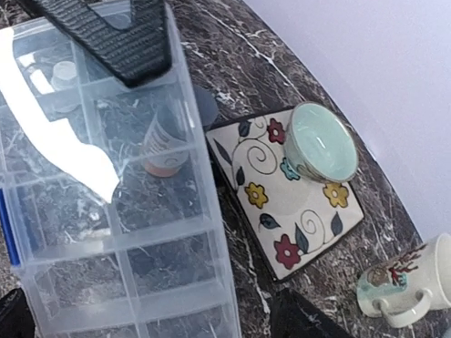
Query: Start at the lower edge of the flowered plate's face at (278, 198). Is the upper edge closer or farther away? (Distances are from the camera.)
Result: Farther away
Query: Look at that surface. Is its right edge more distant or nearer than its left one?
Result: More distant
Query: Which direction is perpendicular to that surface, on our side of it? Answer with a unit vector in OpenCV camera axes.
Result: x=0.45, y=-0.45, z=-0.77
